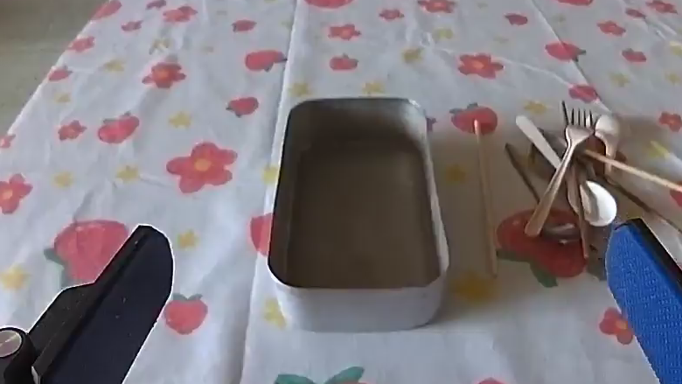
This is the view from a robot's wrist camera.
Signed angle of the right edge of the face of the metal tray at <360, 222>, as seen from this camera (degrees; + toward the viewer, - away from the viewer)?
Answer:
1
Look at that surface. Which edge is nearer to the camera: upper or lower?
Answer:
Lower.
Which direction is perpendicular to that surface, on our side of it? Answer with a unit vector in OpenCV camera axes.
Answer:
[-0.04, -0.69, -0.72]
